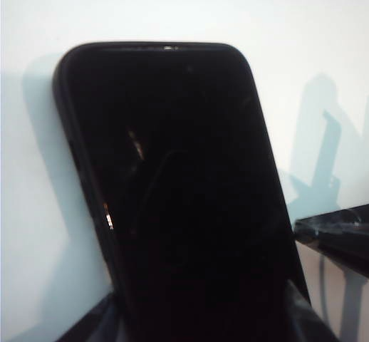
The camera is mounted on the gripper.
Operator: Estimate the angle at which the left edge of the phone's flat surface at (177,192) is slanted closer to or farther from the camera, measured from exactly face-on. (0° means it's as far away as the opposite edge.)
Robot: Closer by 30°
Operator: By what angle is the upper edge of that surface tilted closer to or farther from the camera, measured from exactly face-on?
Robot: Farther by 5°
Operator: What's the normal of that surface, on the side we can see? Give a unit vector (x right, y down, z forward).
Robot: (0.52, -0.13, -0.84)
